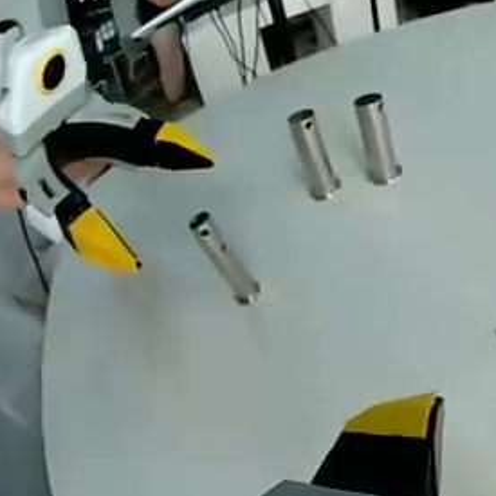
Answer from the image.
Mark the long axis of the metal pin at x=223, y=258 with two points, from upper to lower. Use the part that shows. x=194, y=216 and x=254, y=299
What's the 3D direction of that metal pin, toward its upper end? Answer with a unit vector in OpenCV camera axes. (-0.45, -0.65, -0.61)
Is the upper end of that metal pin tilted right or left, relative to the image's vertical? Left.
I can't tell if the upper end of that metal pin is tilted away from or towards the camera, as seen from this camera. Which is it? Towards the camera.
